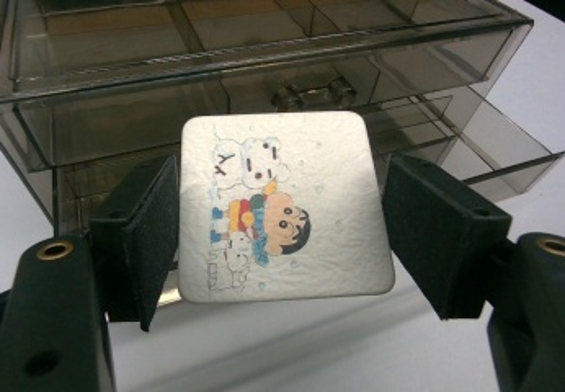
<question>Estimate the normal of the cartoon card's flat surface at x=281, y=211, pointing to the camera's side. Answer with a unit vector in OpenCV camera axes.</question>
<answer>[0.08, -0.34, -0.94]</answer>
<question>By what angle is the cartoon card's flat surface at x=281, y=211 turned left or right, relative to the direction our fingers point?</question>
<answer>Right by 1 degree</answer>
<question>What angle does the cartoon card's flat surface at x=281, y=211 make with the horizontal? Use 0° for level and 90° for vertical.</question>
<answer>20 degrees</answer>
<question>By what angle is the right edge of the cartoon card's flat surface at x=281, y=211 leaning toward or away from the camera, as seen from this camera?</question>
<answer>Away by 5 degrees</answer>
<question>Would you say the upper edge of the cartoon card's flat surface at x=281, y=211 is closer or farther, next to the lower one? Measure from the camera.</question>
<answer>Farther</answer>
